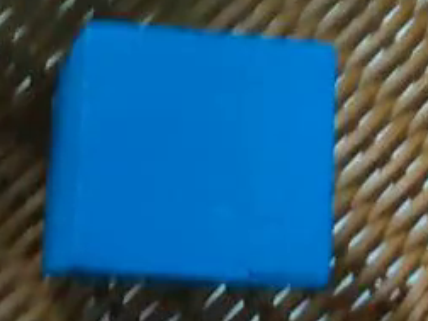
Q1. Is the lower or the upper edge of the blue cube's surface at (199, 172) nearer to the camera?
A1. Lower.

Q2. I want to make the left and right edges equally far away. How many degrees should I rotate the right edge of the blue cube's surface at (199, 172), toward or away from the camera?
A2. Turn it toward the camera by 7°.

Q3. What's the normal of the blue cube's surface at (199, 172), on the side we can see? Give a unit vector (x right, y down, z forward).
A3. [0.13, -0.33, -0.94]

